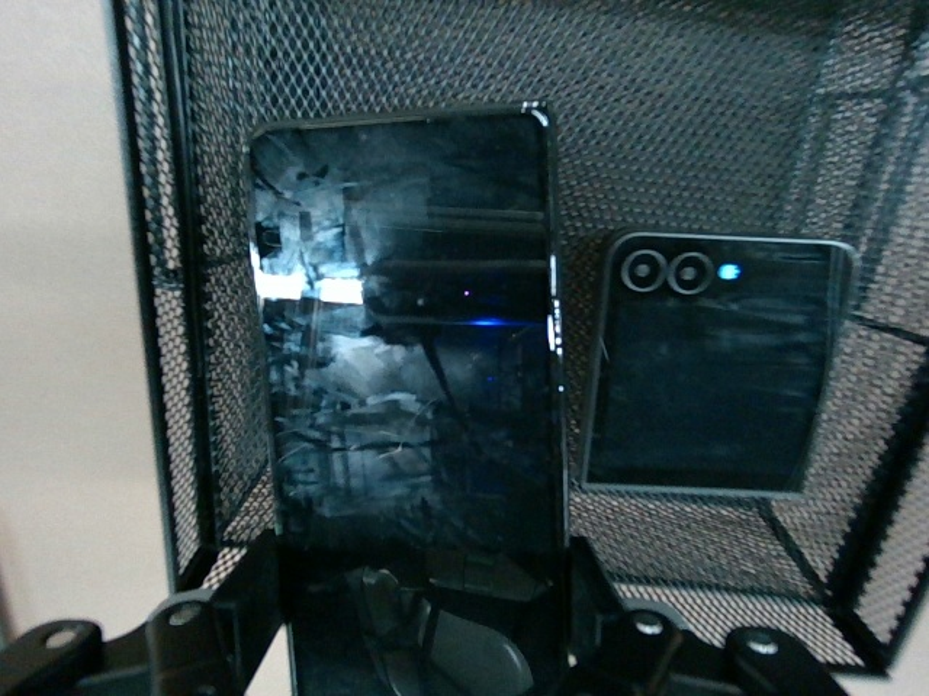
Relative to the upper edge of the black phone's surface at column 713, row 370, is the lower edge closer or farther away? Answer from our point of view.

Farther away.

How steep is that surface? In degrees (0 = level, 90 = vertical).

3°.

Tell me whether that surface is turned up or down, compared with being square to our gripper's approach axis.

Down.

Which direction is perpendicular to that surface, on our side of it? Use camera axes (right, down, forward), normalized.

x=-0.06, y=0.28, z=-0.96

